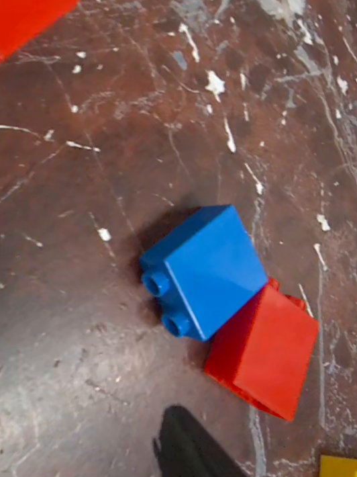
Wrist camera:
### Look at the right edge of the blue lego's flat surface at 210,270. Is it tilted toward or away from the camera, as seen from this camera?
away

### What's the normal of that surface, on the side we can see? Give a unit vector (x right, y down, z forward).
x=0.65, y=-0.01, z=-0.76

